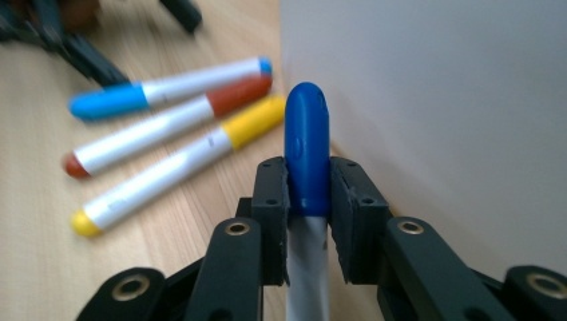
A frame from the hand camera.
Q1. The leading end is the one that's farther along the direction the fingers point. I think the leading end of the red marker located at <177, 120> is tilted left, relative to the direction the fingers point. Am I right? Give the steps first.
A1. Ends: right <271, 79>; left <65, 169>
Axis, left to right (right, down, forward): x=0.83, y=-0.45, z=0.31
Fingers: x=-0.01, y=-0.31, z=0.95
Result: nope

